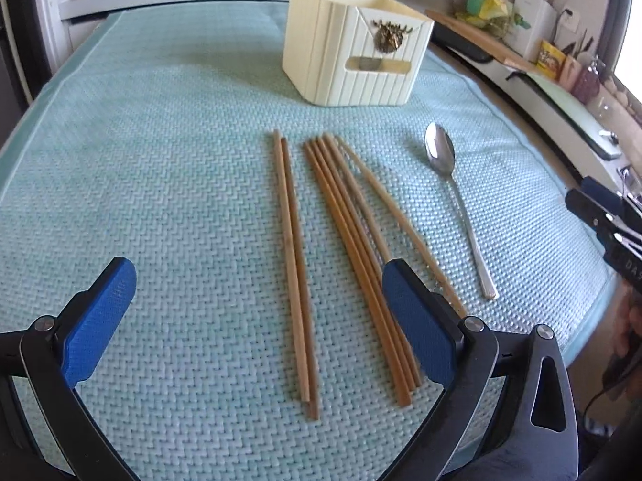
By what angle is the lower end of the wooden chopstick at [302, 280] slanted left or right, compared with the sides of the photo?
7 deg right

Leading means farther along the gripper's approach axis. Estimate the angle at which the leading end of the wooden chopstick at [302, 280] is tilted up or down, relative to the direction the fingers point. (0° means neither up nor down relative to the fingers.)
30 deg up

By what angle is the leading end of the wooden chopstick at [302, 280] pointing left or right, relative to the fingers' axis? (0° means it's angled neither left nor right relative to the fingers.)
1 deg left

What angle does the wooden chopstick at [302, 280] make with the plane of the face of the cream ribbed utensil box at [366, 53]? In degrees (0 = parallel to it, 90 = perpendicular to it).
79 deg

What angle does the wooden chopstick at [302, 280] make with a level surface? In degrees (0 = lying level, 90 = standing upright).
1 deg

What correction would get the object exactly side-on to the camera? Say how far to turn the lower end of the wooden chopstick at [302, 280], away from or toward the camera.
turn it 31 deg away from the camera

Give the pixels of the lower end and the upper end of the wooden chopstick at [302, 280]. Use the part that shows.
[316, 419] and [283, 138]

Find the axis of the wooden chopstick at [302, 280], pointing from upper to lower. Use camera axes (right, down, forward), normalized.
(0.16, 0.84, -0.52)

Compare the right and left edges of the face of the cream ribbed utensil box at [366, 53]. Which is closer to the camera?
left

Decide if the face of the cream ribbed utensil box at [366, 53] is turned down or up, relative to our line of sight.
down

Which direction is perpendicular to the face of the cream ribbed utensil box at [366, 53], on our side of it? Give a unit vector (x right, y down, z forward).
(0.34, 0.83, -0.44)

